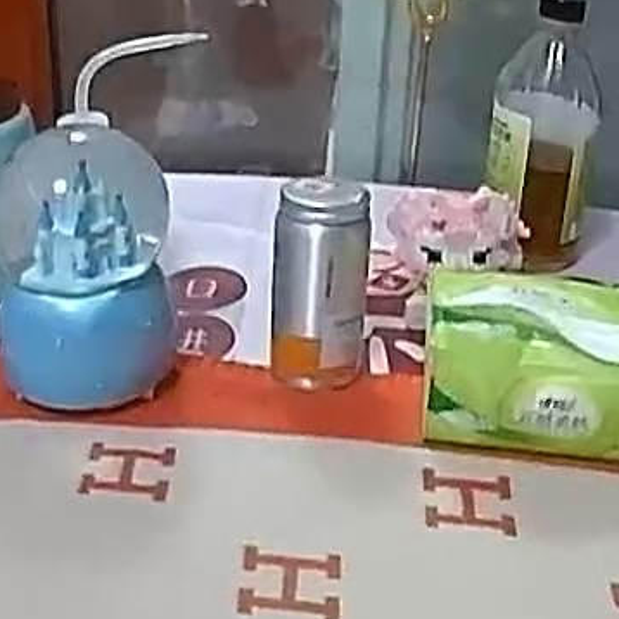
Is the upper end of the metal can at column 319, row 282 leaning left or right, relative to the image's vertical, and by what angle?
right by 1 deg

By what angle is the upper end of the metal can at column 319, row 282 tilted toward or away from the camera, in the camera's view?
toward by 21 deg

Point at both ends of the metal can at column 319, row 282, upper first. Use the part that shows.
column 321, row 177 and column 317, row 388

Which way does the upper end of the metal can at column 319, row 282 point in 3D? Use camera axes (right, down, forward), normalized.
x=0.01, y=-0.93, z=-0.37

